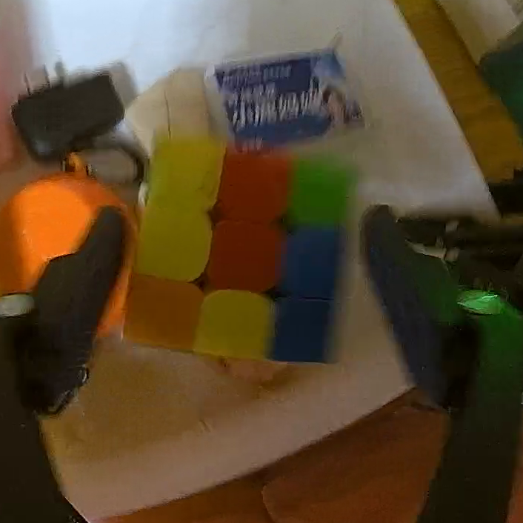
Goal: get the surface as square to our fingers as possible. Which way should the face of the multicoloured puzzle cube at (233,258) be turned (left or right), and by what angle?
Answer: turn it 4° left
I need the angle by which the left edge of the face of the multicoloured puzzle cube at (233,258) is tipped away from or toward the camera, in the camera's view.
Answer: 4° toward
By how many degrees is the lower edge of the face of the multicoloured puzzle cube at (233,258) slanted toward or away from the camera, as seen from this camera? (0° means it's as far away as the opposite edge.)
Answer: 1° away
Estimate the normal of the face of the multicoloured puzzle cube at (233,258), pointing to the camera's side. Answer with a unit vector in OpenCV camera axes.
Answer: (0.12, 0.02, -0.99)
